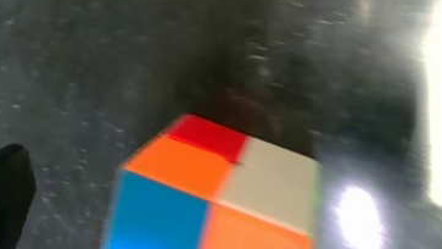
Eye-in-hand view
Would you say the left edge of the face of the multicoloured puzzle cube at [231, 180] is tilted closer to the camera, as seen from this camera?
yes
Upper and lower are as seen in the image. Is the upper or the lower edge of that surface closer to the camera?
lower
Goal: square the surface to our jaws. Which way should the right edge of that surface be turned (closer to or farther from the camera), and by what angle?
turn it closer to the camera by 13°
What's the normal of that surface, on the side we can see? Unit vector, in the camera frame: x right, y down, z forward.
[0.24, -0.89, -0.39]
